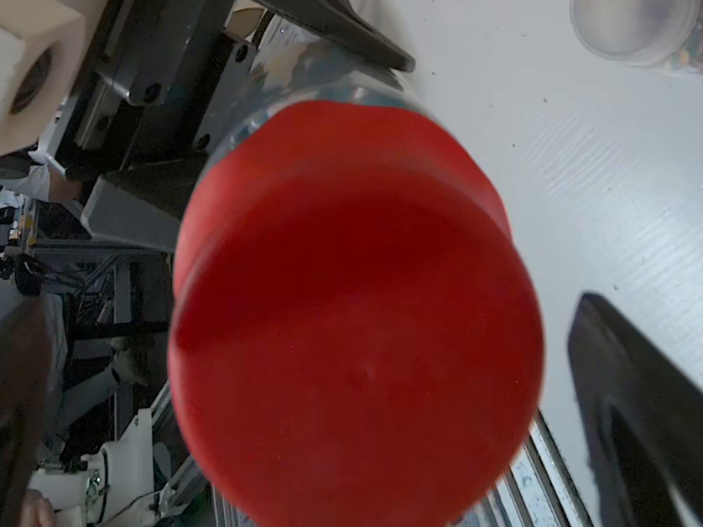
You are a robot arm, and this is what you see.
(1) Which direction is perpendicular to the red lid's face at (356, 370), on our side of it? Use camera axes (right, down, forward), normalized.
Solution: [0.10, 0.46, -0.88]
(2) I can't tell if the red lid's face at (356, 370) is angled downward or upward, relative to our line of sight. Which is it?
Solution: Down.
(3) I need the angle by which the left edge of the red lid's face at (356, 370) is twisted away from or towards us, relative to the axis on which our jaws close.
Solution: Towards by 1°.
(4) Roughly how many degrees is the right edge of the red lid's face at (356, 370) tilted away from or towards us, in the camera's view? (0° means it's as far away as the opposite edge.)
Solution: Away by 7°.
